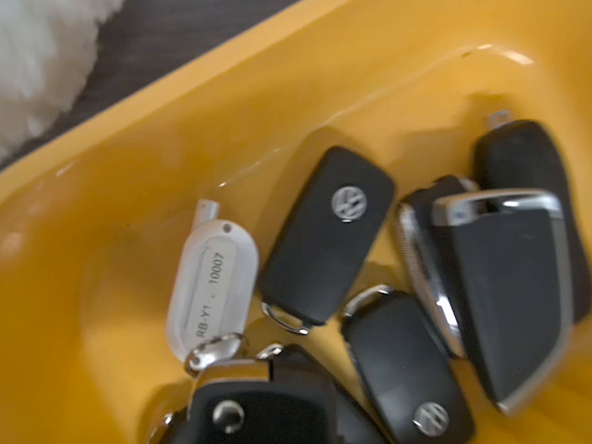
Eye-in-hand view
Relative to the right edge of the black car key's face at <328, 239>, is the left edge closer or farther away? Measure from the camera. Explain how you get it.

Normal (right, down, forward): [0.16, -0.11, -0.98]
Result: closer

